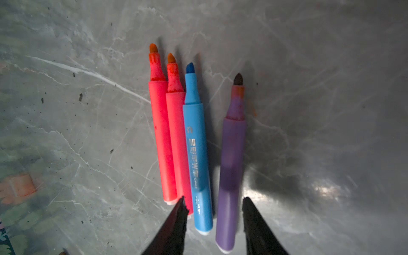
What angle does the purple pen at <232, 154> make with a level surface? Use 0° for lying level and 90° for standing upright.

2 deg

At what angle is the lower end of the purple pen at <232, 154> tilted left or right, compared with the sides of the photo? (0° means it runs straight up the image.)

5 deg left

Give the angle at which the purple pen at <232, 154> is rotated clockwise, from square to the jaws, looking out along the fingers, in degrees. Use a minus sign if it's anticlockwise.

4

